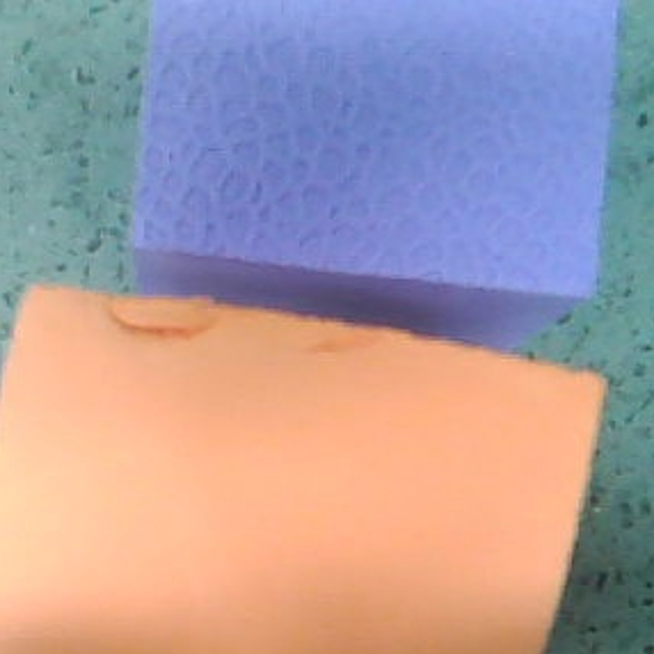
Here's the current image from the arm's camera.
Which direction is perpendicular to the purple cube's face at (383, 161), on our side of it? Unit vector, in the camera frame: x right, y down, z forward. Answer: [0.11, -0.20, -0.97]
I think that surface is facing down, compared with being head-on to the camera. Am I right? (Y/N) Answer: N
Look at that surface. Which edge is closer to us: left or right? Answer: Left.
